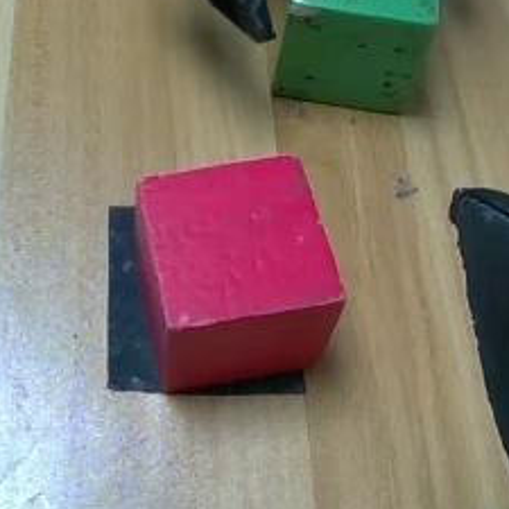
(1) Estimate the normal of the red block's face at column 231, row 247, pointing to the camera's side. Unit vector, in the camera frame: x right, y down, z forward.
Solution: (0.14, -0.43, -0.89)
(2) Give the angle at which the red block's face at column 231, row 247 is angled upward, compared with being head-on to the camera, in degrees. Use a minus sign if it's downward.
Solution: 26
